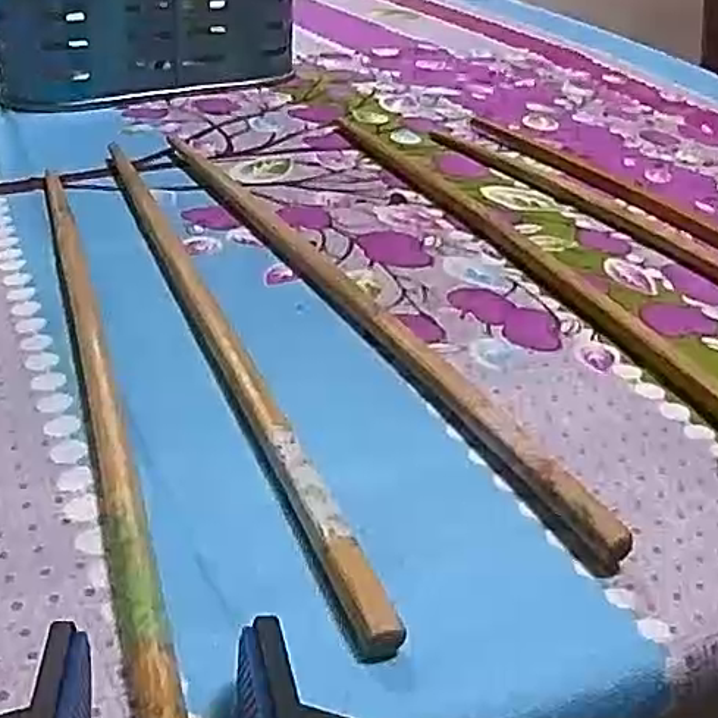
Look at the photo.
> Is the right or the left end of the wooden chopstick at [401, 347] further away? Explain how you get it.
Ends: right [621, 564]; left [168, 141]
Axis, left to right (right, down, forward): (0.49, 0.49, -0.72)
Result: left
